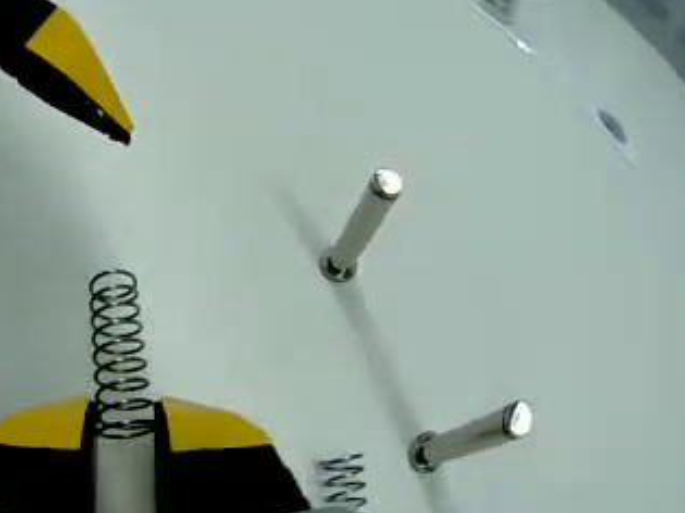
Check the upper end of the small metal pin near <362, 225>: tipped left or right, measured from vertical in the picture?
Right
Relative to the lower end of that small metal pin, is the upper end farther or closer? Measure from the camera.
Closer
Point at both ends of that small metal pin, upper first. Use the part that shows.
<393, 170> and <329, 279>
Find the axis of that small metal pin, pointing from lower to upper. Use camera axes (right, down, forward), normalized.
(0.32, -0.50, -0.80)
